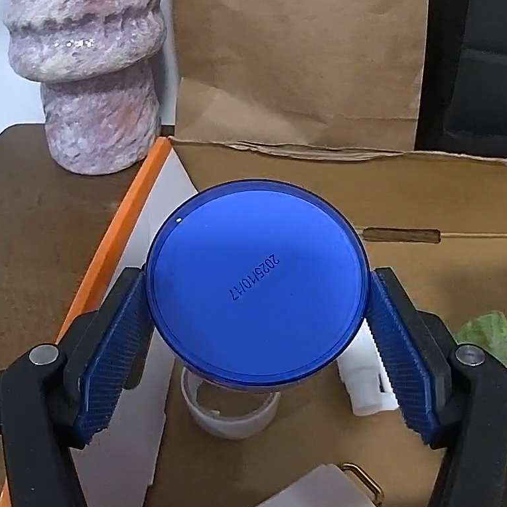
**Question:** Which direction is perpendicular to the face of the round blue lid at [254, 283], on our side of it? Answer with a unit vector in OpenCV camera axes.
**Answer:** [-0.03, -0.43, -0.90]

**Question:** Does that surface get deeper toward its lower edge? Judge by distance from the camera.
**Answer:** No

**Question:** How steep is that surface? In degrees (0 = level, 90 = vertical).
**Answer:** 18 degrees

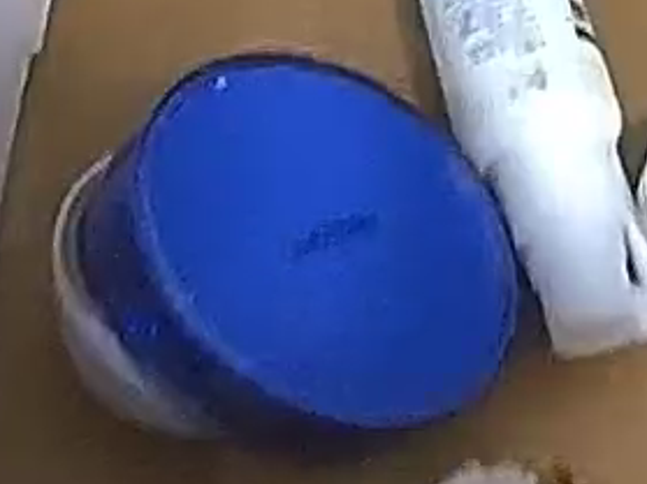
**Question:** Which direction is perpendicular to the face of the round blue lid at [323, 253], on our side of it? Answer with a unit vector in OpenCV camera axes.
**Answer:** [0.47, -0.45, -0.76]

